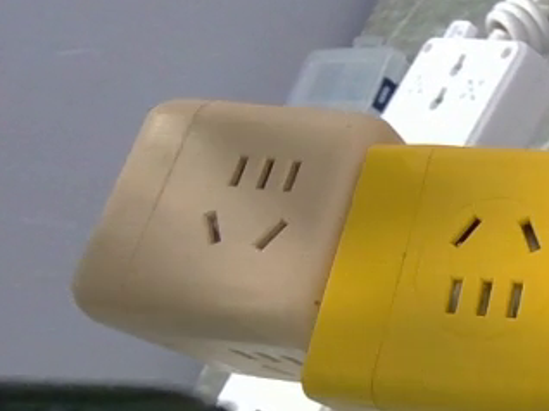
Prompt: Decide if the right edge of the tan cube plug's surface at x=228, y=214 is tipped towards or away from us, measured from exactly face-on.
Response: Towards

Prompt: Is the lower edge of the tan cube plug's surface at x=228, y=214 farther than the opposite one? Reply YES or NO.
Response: NO

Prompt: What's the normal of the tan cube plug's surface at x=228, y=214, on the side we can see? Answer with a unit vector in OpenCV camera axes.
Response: (-0.54, -0.42, -0.73)

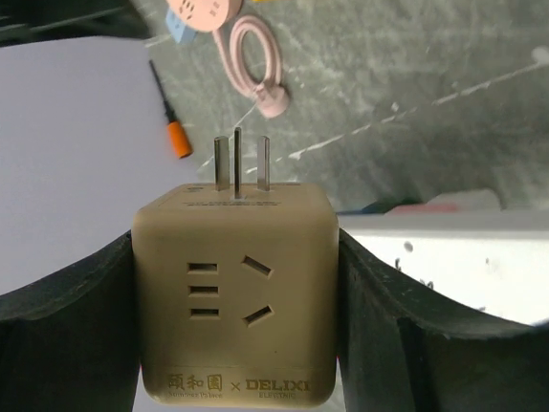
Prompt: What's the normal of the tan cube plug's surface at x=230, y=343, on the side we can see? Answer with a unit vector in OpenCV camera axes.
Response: (-0.03, 0.17, -0.99)

